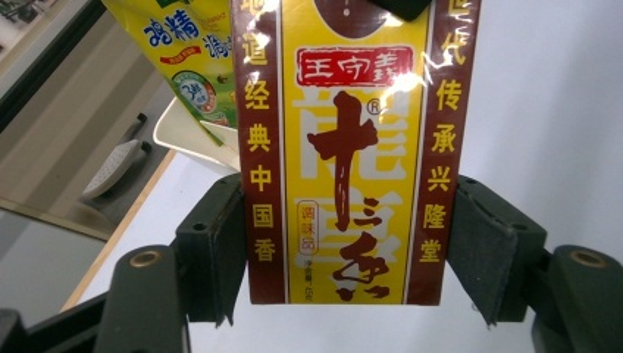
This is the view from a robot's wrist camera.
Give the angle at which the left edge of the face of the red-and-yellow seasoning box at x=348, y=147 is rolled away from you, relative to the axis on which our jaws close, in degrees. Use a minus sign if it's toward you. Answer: 3
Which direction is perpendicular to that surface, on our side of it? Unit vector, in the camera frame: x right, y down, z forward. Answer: (-0.05, 0.17, -0.98)
